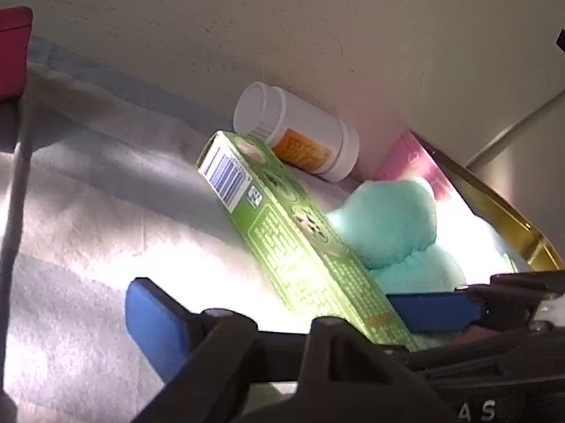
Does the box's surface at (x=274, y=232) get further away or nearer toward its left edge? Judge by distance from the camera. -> Further away
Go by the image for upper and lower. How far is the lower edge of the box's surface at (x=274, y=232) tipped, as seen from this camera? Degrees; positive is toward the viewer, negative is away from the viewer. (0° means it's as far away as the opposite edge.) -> 0
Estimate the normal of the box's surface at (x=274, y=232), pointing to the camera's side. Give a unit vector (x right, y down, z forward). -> x=-0.64, y=-0.02, z=-0.77
